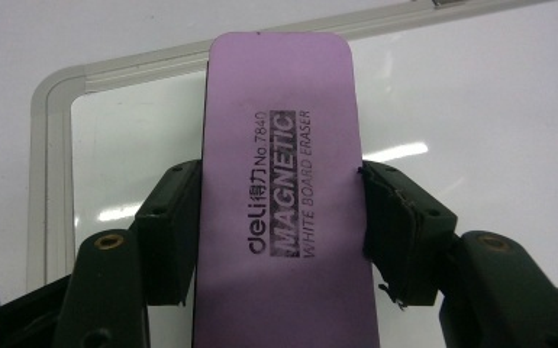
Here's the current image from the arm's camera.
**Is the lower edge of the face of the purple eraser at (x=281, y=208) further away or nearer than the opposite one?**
nearer

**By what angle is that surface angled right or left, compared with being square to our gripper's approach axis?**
0°

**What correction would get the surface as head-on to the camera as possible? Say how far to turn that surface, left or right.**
turn it left by 5°

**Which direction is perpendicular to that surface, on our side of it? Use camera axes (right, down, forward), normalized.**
x=0.08, y=-0.29, z=-0.95

